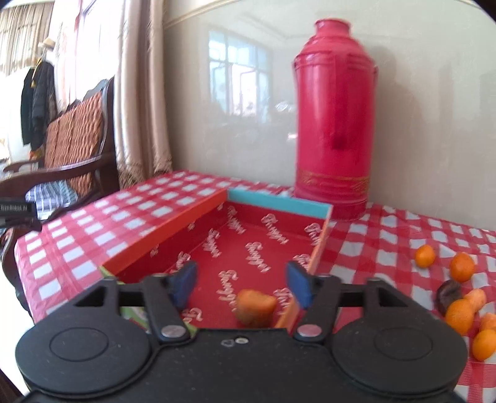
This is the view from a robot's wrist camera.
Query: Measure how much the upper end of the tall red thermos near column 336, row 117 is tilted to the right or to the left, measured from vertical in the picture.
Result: To the right by 1°
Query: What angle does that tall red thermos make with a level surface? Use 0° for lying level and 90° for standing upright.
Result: 88°
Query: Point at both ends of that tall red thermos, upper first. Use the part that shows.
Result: column 332, row 18 and column 328, row 218
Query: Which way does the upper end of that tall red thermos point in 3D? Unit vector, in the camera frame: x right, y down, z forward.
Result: x=-0.03, y=-0.91, z=-0.41
